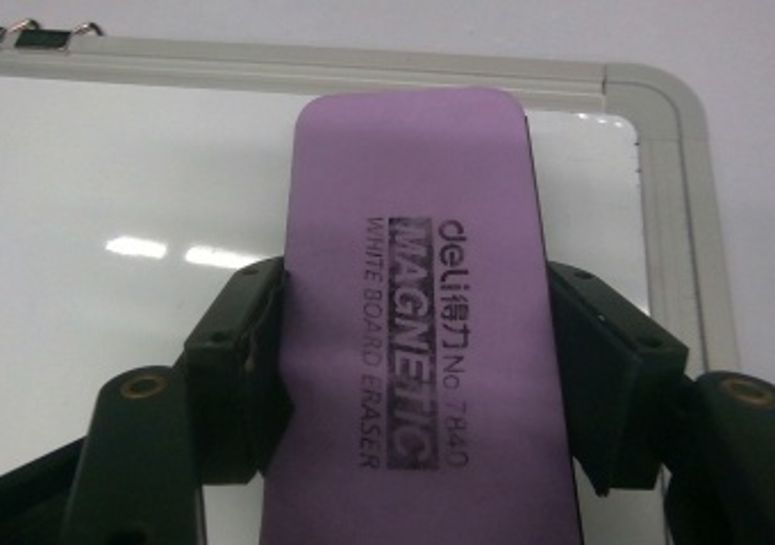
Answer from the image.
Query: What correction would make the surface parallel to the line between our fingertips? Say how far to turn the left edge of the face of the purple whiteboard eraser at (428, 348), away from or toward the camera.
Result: Turn it 6 deg toward the camera
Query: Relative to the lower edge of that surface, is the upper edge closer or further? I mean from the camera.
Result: Further
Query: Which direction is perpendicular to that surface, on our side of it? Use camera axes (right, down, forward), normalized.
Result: (-0.04, -0.31, -0.95)
